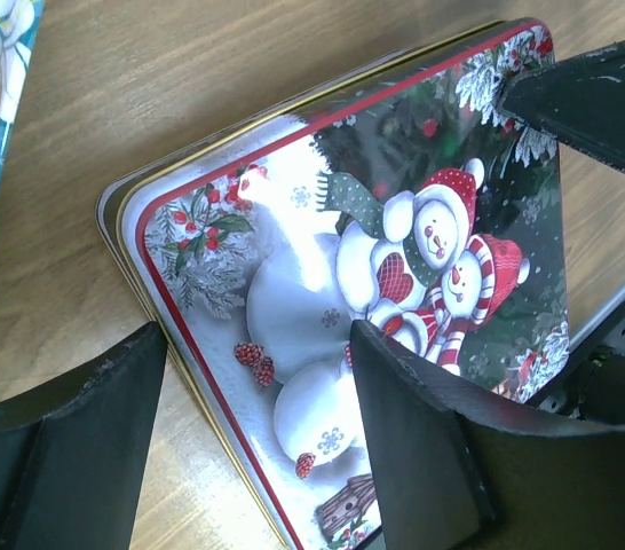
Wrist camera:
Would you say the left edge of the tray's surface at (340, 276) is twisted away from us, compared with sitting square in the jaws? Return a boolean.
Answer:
False
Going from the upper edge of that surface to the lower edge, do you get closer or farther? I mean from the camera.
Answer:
Farther
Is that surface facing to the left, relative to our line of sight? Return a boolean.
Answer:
False
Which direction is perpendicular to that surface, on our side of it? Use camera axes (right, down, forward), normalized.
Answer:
[0.55, 0.22, -0.80]
